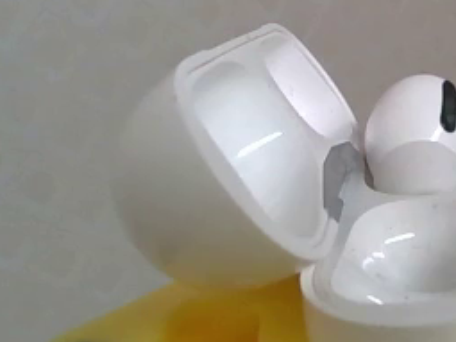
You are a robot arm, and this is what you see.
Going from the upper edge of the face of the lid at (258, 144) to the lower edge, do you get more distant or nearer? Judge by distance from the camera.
Nearer.
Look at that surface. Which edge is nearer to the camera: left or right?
The left edge.
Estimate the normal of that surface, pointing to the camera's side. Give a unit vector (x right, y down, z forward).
(0.60, -0.59, -0.54)
